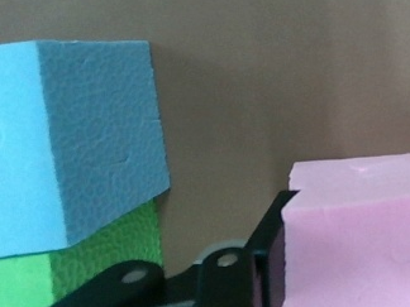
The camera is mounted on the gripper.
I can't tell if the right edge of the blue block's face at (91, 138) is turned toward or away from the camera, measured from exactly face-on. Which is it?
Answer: away
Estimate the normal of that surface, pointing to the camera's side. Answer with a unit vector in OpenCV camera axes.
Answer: [0.90, -0.11, -0.41]
